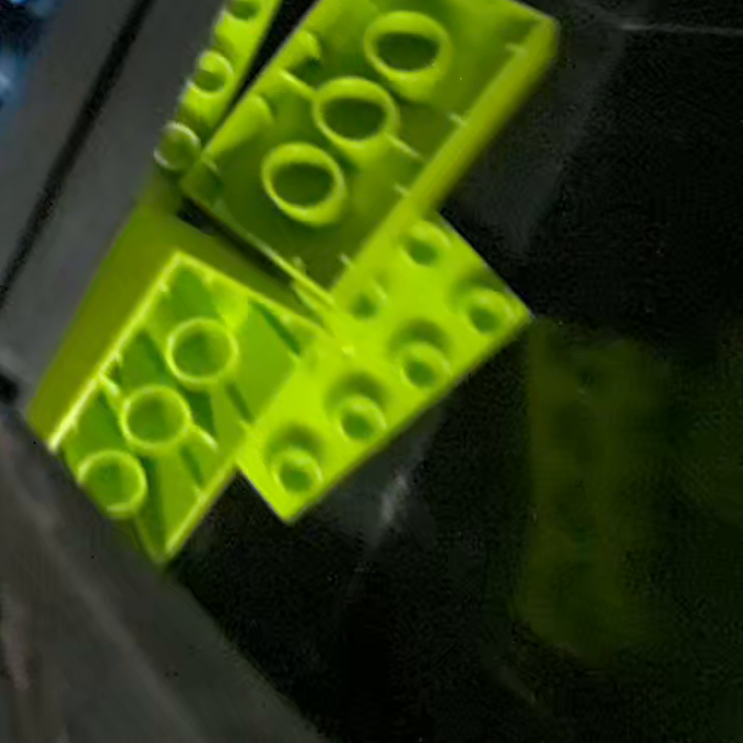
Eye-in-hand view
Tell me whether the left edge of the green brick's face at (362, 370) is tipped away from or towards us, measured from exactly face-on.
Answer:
Towards.
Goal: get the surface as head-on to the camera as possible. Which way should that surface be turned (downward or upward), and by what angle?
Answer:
Turn it up by 20°.
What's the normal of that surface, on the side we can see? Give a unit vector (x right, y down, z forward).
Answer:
(0.45, 0.30, -0.84)
